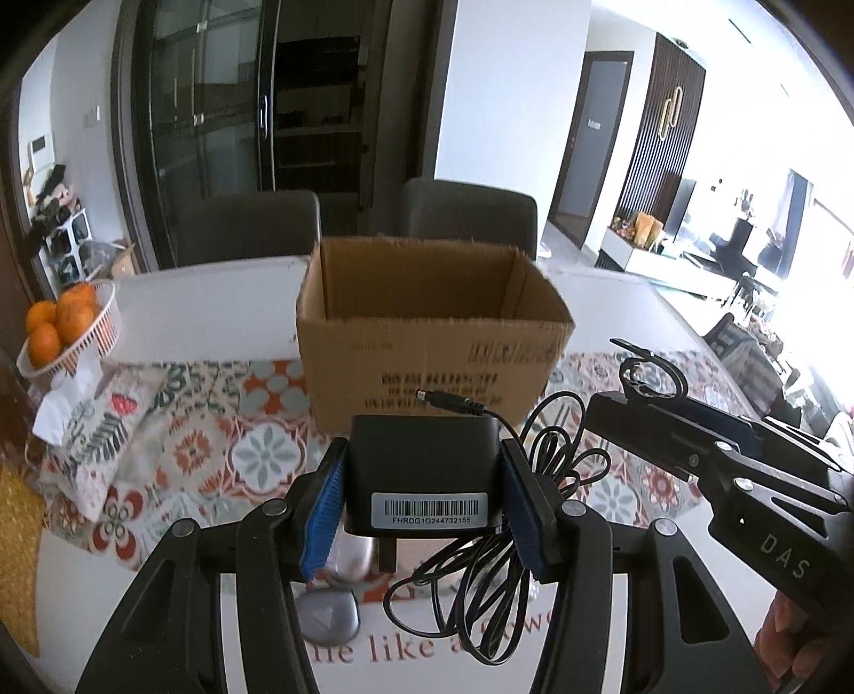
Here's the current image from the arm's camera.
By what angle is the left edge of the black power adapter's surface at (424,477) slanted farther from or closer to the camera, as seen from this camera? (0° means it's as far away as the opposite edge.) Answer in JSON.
{"direction": "closer", "degrees": 2}
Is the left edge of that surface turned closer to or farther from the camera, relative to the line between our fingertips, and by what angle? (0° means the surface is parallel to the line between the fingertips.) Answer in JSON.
{"direction": "closer", "degrees": 1}
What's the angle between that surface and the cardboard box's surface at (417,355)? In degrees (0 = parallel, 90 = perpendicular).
70°.
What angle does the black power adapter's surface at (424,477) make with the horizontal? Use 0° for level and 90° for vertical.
21°.
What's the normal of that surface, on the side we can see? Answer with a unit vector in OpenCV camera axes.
x=0.04, y=-0.46, z=-0.89
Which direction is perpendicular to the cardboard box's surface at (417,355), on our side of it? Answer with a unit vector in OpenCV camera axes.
x=0.13, y=0.68, z=-0.72
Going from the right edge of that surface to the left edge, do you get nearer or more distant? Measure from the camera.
Nearer.
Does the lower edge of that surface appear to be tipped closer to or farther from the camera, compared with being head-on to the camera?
Farther.
